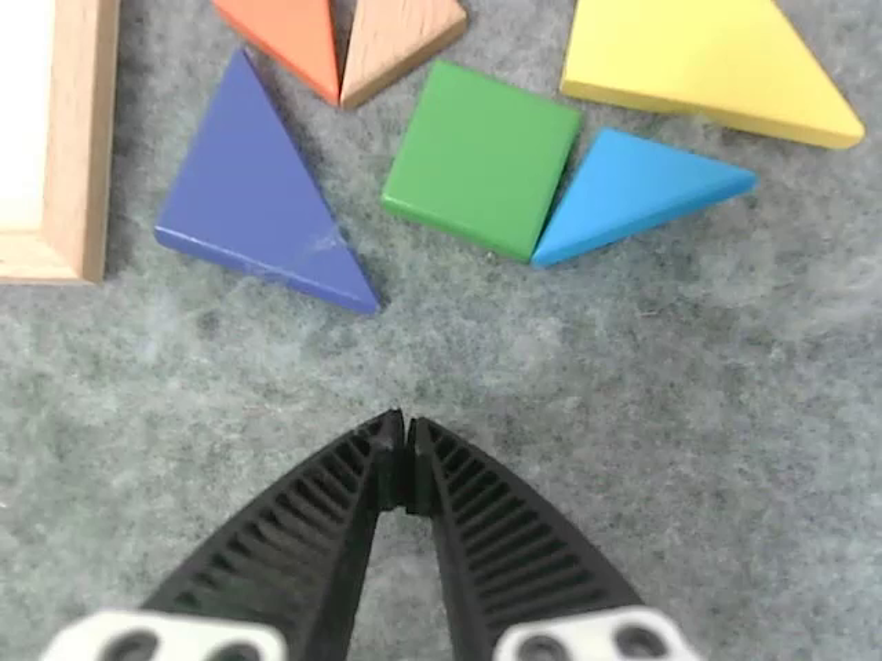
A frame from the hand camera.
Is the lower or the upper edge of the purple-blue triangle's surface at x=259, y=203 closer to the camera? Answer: lower
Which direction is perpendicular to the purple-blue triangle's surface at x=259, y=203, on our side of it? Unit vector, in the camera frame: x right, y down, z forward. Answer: [0.07, -0.14, -0.99]
